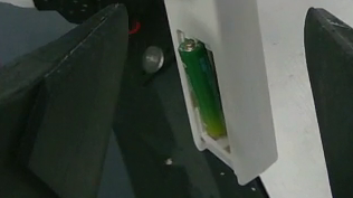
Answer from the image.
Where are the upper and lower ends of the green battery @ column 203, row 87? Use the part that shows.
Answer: column 189, row 38 and column 218, row 138
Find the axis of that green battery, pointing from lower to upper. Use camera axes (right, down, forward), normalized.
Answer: x=-0.27, y=-0.77, z=-0.58
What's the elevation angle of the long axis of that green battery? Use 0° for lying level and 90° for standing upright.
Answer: 43 degrees
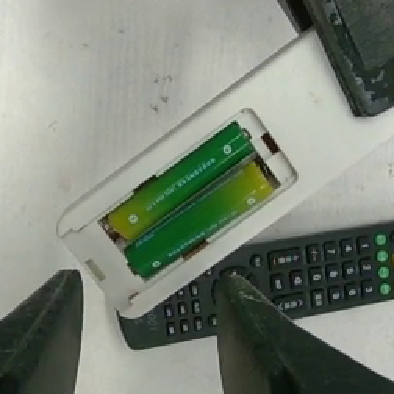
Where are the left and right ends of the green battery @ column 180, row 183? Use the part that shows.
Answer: column 114, row 232 and column 247, row 134
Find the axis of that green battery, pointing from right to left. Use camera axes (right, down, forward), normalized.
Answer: x=-0.81, y=0.59, z=0.05
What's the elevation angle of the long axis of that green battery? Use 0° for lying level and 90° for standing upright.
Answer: 11 degrees
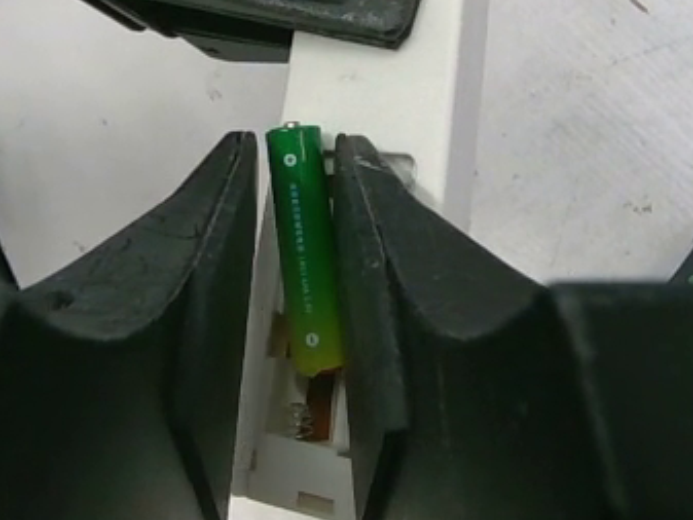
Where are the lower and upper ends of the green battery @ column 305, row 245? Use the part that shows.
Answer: column 320, row 374 and column 292, row 123
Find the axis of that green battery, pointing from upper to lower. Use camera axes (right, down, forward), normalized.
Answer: x=0.12, y=0.99, z=0.13
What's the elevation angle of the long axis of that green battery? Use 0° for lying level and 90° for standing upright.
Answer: 27 degrees
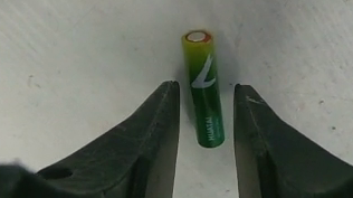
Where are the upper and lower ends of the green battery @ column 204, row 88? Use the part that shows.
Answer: column 195, row 30 and column 213, row 147
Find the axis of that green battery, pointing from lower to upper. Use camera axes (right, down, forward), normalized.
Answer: x=-0.16, y=-0.83, z=-0.53
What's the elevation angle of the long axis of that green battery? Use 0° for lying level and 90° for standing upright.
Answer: 3 degrees
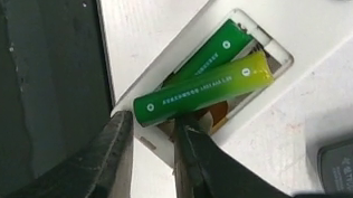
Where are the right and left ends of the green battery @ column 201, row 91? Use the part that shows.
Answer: column 269, row 66 and column 135, row 114
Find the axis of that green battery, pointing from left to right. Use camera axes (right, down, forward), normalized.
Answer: x=0.89, y=-0.32, z=-0.32
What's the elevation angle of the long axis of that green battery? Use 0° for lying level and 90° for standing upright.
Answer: 9 degrees
